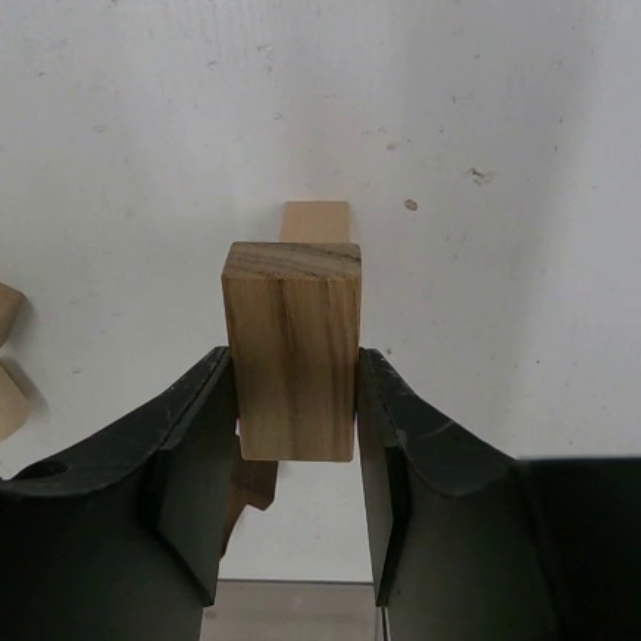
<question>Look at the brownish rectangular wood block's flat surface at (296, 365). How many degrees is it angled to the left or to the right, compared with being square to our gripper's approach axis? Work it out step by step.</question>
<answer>Normal (right, down, forward): [-0.02, 0.60, -0.80]
Fingers: [-0.01, -0.80, 0.60]
Result: left by 1 degree</answer>
